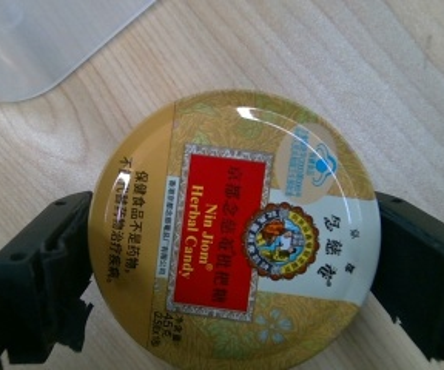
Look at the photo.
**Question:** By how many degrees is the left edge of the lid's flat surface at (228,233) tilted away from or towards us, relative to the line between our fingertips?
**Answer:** 4 degrees away from us

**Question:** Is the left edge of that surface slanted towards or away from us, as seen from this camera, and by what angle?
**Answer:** 2 degrees towards us

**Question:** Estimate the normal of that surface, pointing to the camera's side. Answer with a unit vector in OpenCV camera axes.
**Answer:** (0.01, 0.04, -1.00)

